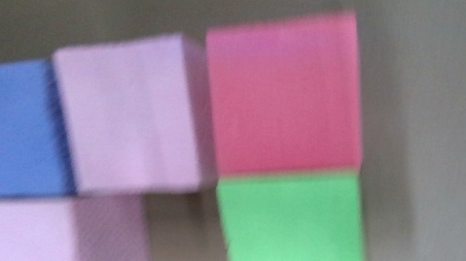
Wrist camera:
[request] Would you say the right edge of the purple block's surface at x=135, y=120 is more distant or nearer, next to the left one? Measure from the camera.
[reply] Nearer
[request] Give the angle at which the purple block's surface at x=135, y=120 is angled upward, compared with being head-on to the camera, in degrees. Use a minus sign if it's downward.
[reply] 1
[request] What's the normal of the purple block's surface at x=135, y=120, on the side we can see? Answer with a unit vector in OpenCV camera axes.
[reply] [-0.33, 0.00, -0.94]
